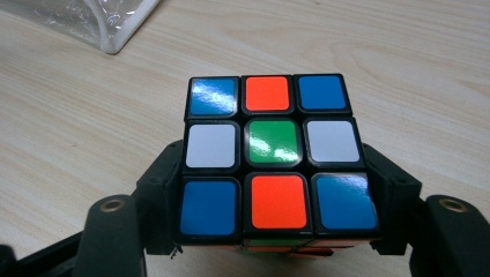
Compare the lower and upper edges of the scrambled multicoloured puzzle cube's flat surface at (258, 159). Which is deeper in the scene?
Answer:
the upper edge
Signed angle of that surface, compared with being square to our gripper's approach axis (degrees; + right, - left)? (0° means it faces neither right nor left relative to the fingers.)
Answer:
-5
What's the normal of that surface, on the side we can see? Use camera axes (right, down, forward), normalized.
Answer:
(-0.05, -0.44, -0.90)
